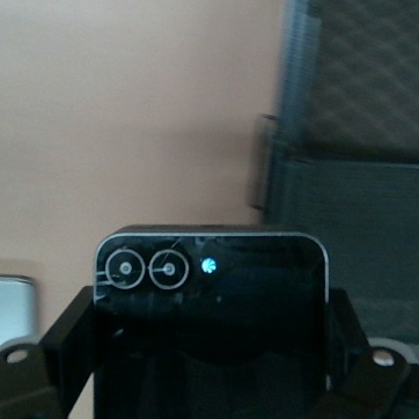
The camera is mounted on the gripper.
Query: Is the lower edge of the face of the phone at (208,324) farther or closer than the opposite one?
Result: Farther.
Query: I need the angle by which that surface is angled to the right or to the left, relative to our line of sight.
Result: 3° left.
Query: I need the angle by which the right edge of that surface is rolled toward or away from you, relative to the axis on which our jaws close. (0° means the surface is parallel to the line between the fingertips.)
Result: 1° away.
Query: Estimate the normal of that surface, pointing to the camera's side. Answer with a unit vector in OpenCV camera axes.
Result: x=-0.05, y=0.15, z=-0.99
